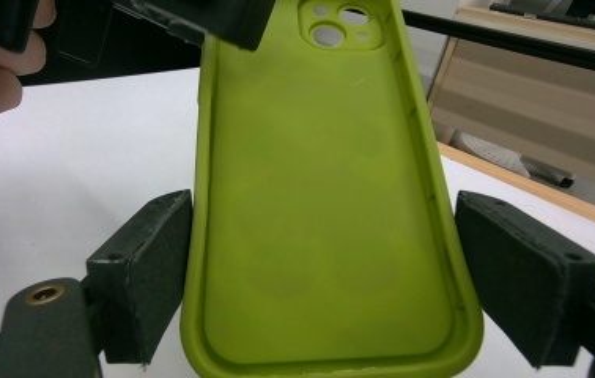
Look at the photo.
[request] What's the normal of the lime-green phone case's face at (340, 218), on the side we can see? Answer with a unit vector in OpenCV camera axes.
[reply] (0.07, -0.39, -0.92)
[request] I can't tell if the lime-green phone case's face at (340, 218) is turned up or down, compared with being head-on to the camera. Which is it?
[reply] Up.
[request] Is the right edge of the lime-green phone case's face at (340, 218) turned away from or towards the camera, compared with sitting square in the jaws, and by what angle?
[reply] 3 degrees away.
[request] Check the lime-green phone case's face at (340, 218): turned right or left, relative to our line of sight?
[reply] Right.
